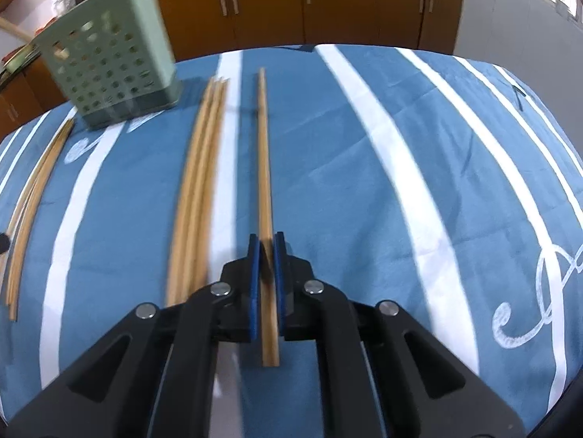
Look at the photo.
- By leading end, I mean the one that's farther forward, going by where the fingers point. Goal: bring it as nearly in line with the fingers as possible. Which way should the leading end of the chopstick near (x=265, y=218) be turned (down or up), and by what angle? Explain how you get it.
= Ends: upper (x=261, y=68); lower (x=271, y=366)
Axis, lower to upper (right, down, forward): x=-0.09, y=-0.87, z=0.48
Fingers: x=-0.10, y=-0.40, z=0.91
Result: Turn it 37° down
